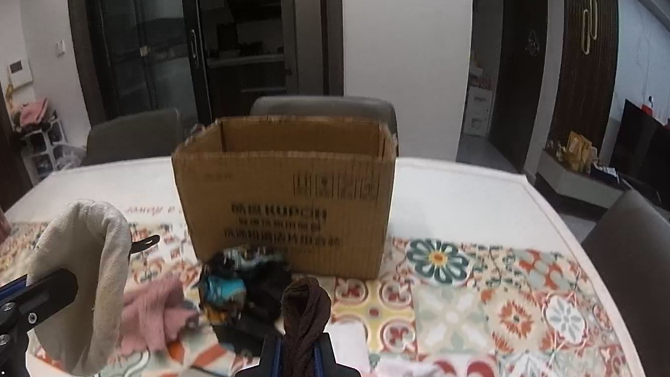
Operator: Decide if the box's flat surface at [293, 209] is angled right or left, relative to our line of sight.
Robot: left
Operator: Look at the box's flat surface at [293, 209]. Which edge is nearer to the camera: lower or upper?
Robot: upper
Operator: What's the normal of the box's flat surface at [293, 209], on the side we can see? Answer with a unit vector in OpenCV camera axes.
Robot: (-0.10, 0.48, -0.87)
